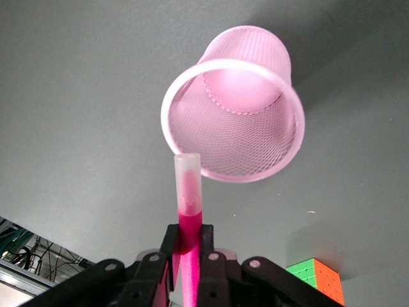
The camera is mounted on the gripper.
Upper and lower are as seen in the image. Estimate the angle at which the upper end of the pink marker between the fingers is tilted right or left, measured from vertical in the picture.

1° left

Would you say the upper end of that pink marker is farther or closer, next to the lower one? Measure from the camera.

closer

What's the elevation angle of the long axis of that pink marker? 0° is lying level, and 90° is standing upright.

28°

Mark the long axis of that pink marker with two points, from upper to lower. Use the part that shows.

[189, 153] and [190, 306]

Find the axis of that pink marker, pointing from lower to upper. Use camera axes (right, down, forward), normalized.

[0.00, -0.98, -0.19]

